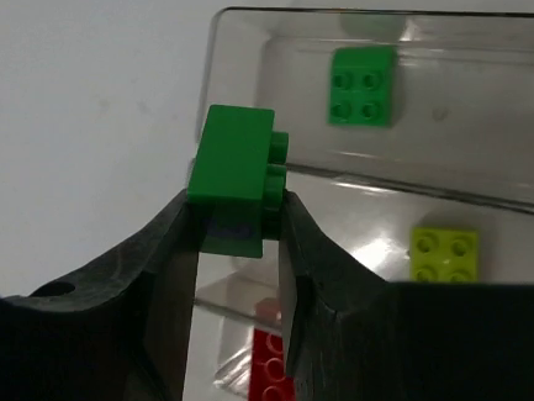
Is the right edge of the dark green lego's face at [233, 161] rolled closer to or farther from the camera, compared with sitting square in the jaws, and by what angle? 1 degree farther
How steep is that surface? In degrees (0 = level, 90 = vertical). 45 degrees
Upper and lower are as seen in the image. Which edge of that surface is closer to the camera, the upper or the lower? lower
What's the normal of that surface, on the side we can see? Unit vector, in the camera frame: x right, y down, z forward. (0.04, -0.57, -0.82)
